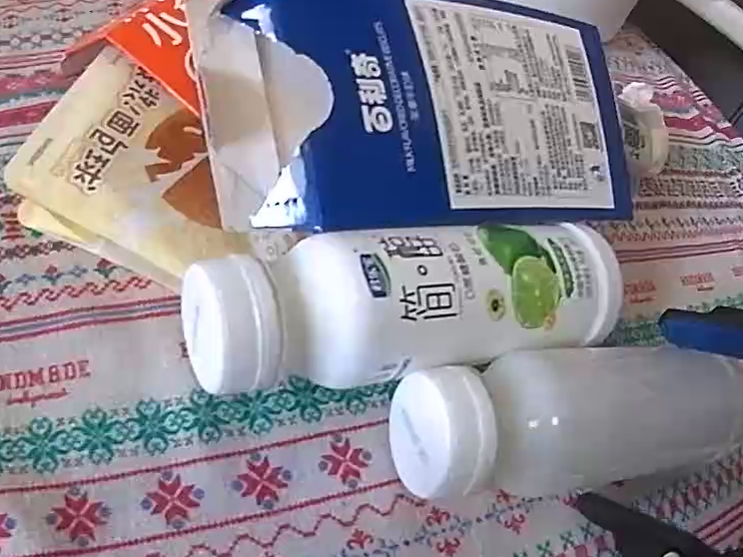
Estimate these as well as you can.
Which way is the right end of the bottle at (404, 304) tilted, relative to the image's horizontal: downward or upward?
upward
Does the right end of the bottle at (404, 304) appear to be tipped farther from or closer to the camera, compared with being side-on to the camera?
farther from the camera
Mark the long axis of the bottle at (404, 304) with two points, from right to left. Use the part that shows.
(620, 276) and (185, 340)
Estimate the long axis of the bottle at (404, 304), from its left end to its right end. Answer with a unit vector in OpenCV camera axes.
[0.87, -0.12, 0.47]
